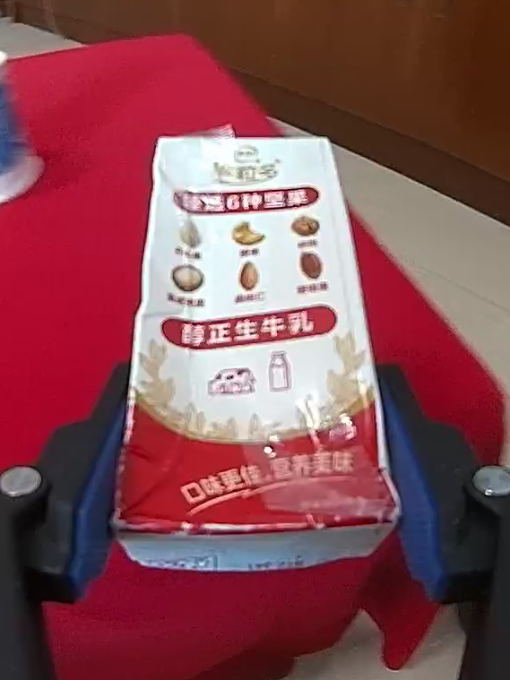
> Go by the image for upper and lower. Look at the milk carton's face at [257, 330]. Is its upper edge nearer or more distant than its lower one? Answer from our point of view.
more distant
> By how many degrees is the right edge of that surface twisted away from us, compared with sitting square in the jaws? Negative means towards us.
-3
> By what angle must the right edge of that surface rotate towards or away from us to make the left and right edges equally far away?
turn it away from us by 2°
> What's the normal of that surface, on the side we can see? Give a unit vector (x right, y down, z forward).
[-0.03, -0.50, -0.87]
